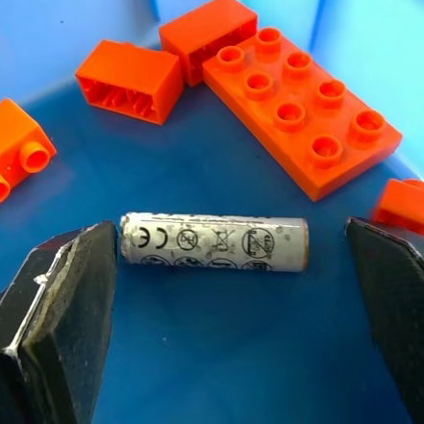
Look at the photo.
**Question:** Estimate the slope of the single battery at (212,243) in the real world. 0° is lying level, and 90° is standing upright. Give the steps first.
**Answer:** Ends: left (118,241); right (309,244)
Axis, right to left (right, down, forward): (-1.00, 0.00, 0.10)
Up: (-0.05, -0.44, -0.90)
Result: 2°

